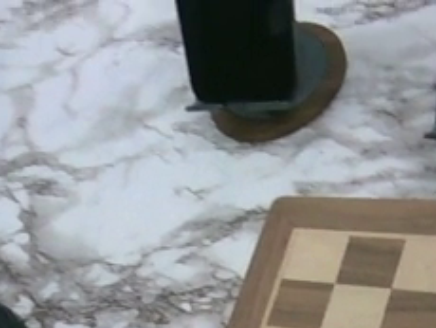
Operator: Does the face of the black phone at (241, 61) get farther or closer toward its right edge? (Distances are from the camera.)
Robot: closer
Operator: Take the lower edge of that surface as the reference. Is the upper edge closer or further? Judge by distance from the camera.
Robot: closer
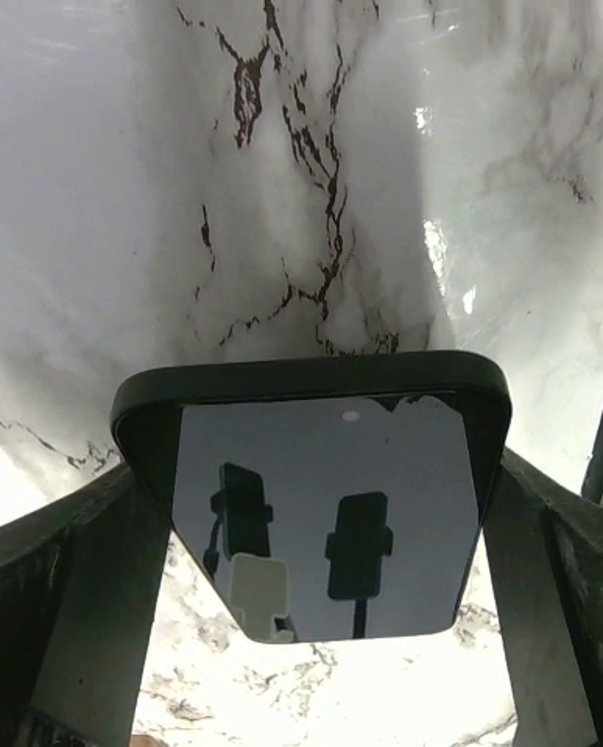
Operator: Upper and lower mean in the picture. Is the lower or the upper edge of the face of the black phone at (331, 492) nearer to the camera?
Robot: upper
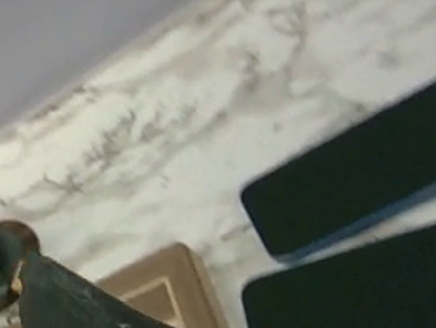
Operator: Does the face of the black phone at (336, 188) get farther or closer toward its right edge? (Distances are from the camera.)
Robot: closer
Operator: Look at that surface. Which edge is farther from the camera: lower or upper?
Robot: upper
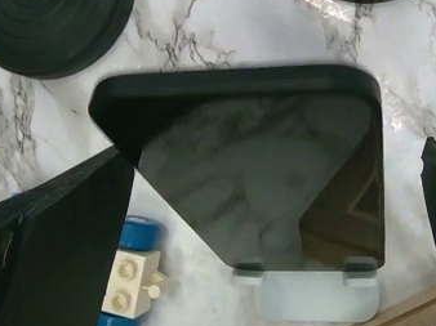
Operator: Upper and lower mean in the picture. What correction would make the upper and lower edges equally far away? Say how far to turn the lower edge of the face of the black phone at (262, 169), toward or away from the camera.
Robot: turn it toward the camera by 65°
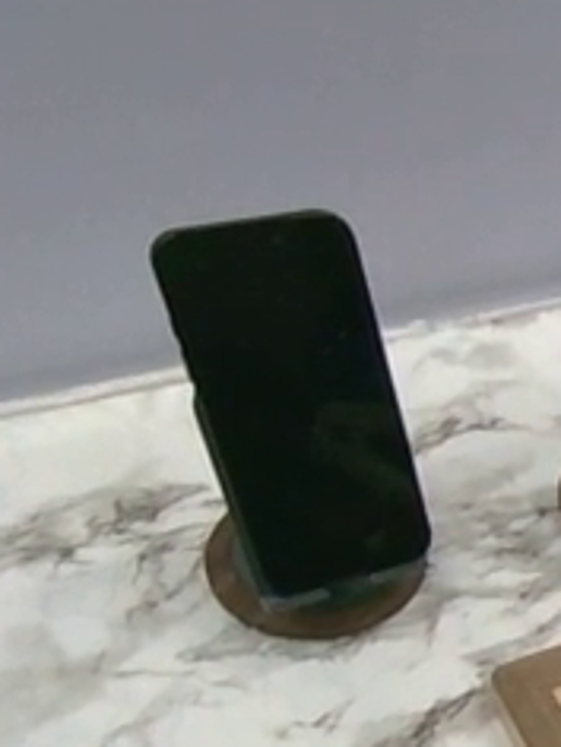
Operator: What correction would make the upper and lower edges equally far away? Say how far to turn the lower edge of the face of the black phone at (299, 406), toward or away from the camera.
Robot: turn it toward the camera by 16°
